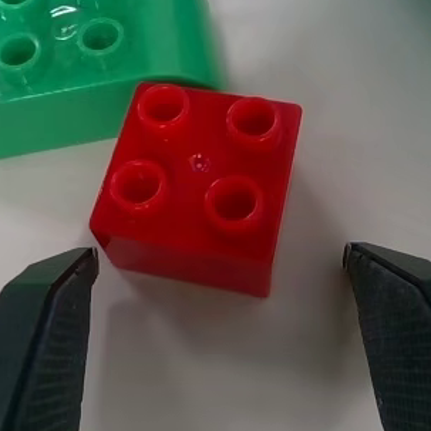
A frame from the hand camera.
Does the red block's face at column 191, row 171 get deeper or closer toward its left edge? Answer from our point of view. deeper
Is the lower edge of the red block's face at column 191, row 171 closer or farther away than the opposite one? closer
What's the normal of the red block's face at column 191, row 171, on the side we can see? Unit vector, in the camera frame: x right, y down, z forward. (-0.09, -0.41, -0.91)
